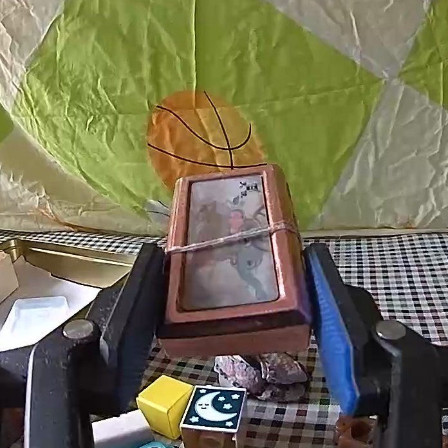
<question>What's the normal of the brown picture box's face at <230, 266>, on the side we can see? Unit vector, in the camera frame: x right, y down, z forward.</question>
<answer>[-0.19, -0.73, -0.66]</answer>
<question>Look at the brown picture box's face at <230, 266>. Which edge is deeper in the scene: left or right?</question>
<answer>The left edge.</answer>
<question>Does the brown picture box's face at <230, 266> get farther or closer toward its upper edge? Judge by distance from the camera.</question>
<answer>Farther.</answer>
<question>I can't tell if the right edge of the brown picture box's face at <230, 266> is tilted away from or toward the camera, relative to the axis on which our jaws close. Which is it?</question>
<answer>Toward the camera.</answer>
